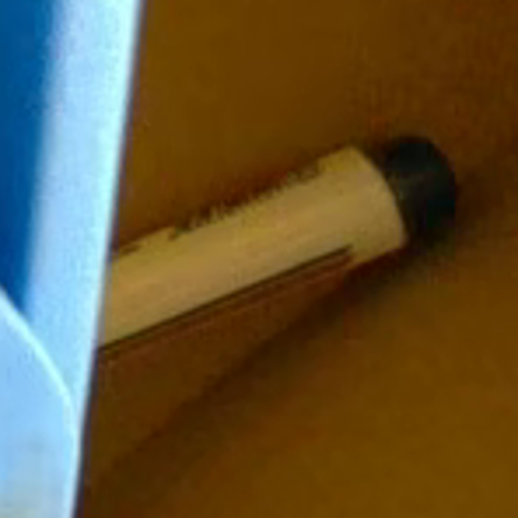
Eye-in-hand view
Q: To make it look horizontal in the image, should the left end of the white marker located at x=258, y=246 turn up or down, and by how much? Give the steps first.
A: Ends: left x=87, y=311; right x=452, y=171
Result: turn it 21° up
